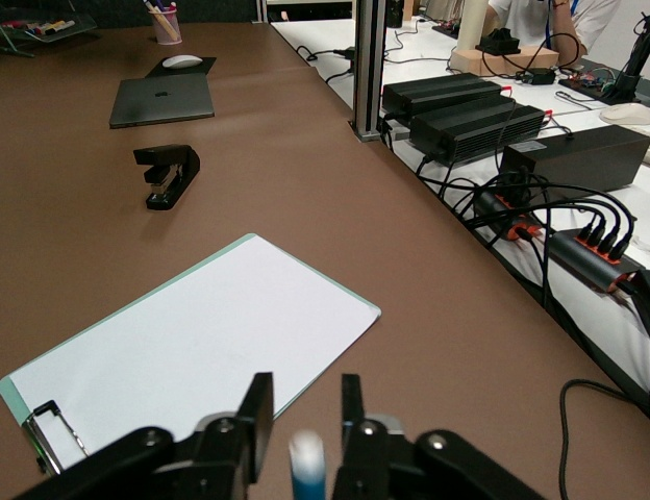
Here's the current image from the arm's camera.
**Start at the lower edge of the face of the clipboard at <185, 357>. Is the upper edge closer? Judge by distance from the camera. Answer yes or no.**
No

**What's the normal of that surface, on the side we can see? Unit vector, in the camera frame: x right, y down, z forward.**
x=0.00, y=-0.78, z=-0.62

